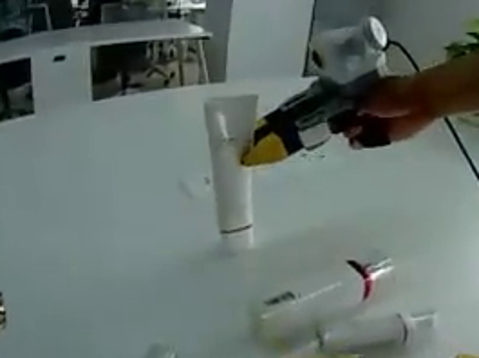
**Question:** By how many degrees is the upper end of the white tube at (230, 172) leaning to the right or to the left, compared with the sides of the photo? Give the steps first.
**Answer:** Ends: upper (227, 95); lower (237, 249)
Result: 4 degrees to the left.

